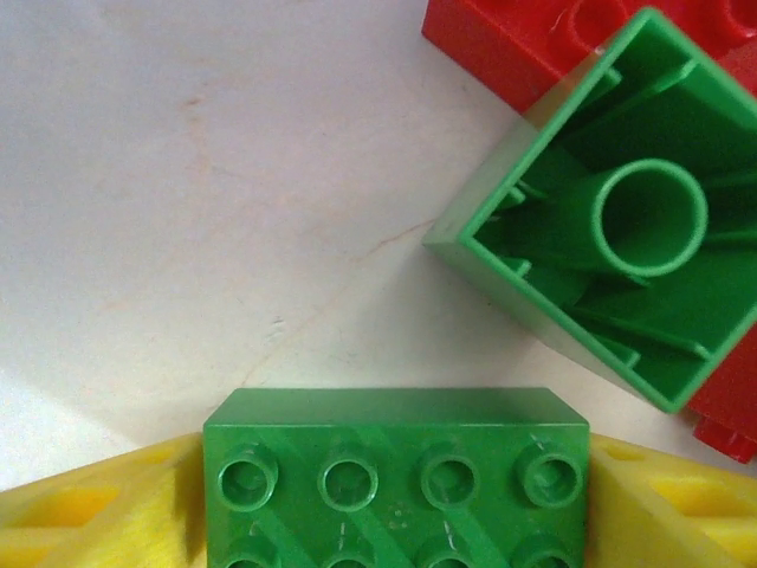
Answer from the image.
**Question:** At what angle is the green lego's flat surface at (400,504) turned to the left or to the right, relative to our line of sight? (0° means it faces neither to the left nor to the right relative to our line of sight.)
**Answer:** right by 3 deg

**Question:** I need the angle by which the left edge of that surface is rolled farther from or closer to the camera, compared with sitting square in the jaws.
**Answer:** closer by 1 deg

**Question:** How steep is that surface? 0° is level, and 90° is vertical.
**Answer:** 2 deg

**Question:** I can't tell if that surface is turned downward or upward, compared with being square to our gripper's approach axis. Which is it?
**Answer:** up

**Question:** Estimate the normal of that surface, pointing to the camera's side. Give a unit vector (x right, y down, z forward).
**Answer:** (0.01, 0.04, -1.00)

